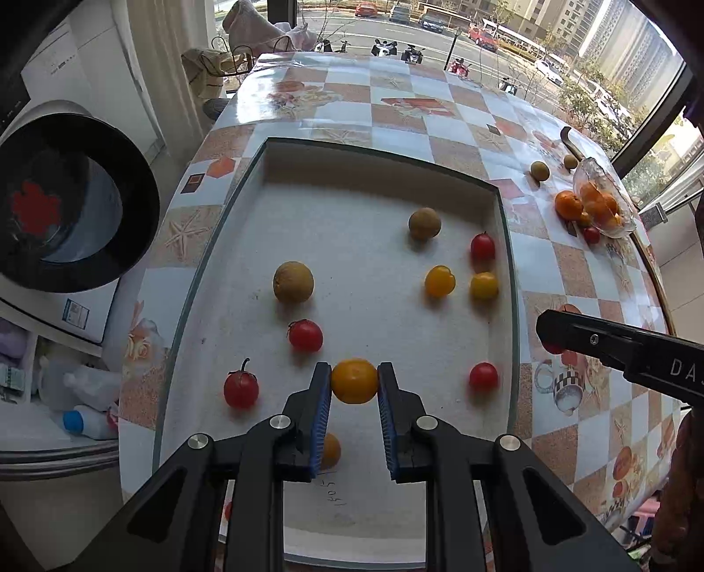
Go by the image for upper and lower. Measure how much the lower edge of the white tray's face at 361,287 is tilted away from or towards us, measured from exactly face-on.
23° towards
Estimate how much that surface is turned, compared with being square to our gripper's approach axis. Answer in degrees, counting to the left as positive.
-6
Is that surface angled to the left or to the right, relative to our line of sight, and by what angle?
8° right
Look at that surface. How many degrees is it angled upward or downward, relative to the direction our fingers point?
35° up
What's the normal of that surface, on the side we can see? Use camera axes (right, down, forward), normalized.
(0.09, -0.39, -0.92)
